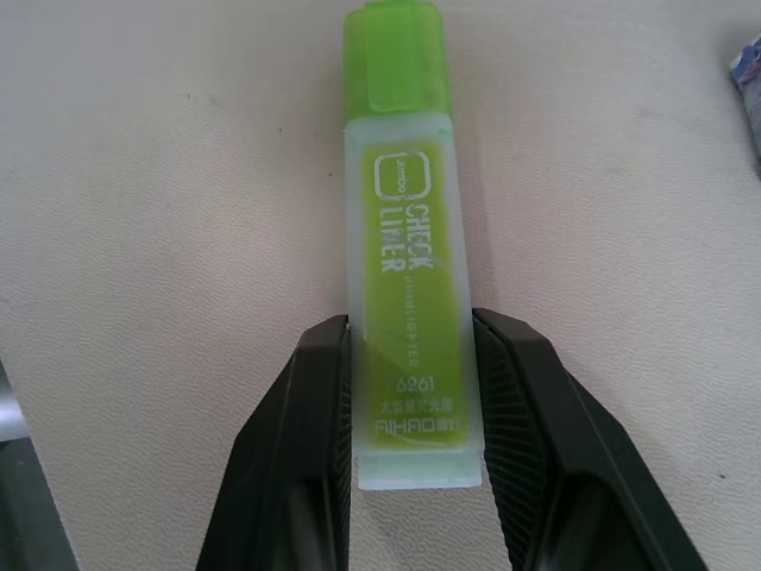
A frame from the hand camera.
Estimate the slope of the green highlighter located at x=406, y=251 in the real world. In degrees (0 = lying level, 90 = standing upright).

1 degree.

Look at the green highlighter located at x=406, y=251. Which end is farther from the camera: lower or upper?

Upper.

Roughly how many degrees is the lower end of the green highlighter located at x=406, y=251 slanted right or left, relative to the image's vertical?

Right by 3 degrees.

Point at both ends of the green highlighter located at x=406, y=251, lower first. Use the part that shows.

x=419, y=488 and x=392, y=0

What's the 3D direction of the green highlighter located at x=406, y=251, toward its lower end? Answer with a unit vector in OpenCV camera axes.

x=0.04, y=0.97, z=-0.25

